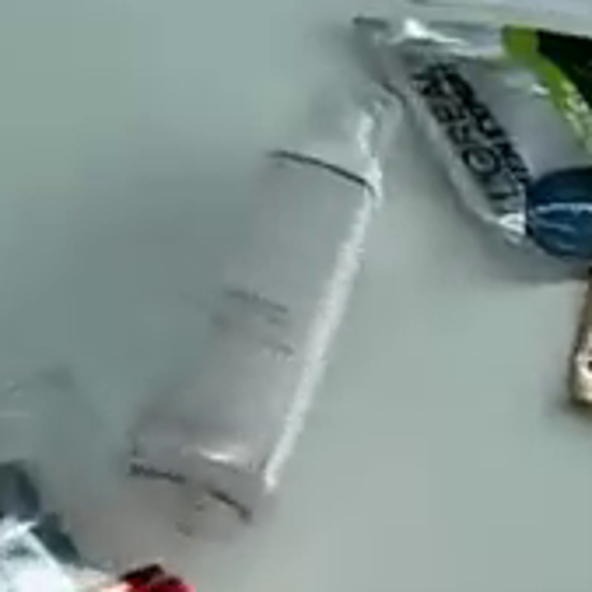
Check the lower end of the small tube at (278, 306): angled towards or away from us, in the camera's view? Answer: towards
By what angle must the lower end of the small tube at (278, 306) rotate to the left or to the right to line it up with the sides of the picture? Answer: turn it right by 22 degrees
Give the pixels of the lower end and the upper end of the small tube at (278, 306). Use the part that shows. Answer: (187, 532) and (368, 82)
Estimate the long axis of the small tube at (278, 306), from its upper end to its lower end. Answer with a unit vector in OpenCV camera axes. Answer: x=-0.29, y=0.76, z=-0.59
